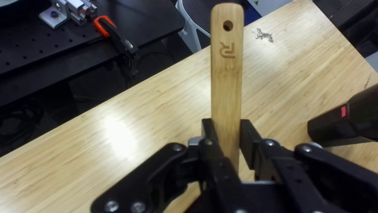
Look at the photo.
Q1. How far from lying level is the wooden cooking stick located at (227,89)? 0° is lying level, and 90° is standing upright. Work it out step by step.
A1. Ends: lower (228,171); upper (225,3)
Axis, upper to lower (right, down, forward): [0.04, 0.99, 0.15]
Up: [0.31, -0.35, -0.89]
Result: 28 deg

